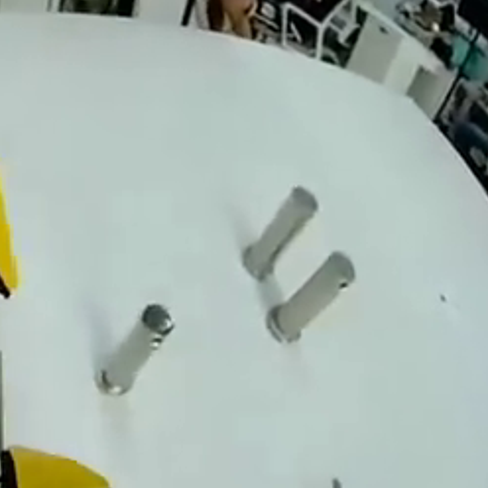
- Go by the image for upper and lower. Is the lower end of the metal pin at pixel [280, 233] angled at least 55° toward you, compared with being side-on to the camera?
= nope
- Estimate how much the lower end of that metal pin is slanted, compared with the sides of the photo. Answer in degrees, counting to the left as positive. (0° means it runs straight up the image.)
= 37
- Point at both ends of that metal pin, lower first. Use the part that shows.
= [249, 272] and [310, 192]
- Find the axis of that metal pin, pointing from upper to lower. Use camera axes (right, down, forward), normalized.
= (-0.50, 0.62, 0.61)
